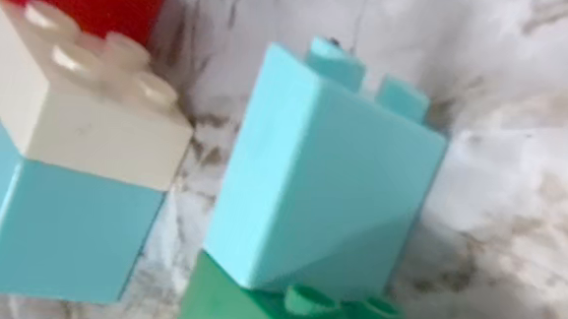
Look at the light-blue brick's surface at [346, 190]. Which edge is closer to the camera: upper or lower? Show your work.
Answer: Normal (right, down, forward): (0.42, 0.36, -0.83)
Result: Upper
